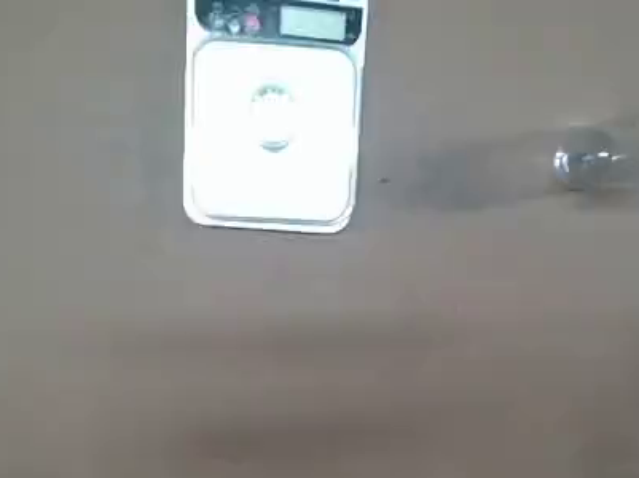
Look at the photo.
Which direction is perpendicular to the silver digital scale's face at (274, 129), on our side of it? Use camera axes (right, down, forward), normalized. (0.04, 0.04, -1.00)
